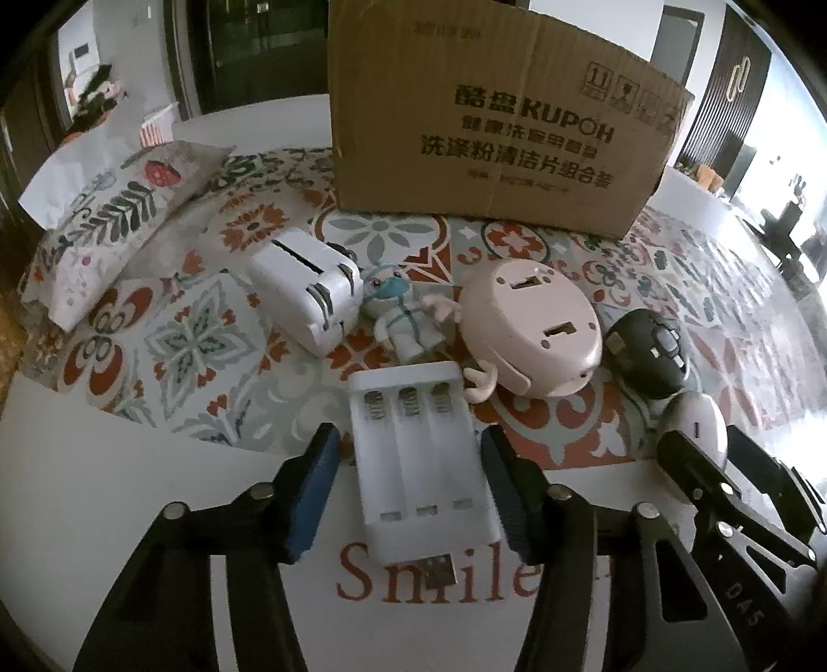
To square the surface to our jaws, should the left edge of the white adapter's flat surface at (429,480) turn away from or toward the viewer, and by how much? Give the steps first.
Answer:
Normal (right, down, forward): [0.03, -0.64, -0.77]
Line between the fingertips: [1.00, 0.01, 0.02]
Result: turn it away from the viewer by 1 deg
